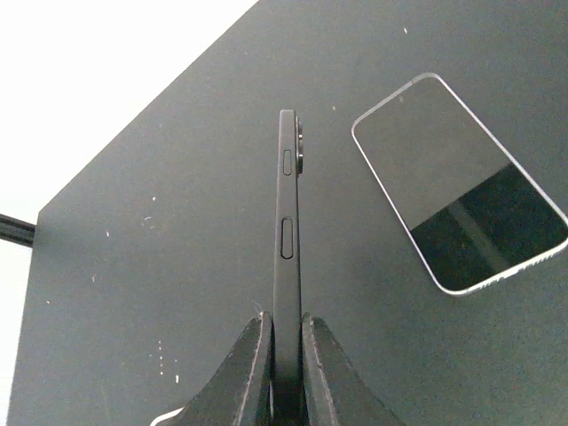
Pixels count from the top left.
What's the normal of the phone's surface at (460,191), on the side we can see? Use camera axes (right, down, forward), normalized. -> [-0.55, -0.35, -0.76]
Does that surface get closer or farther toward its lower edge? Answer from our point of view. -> closer
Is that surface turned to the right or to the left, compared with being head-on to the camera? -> left
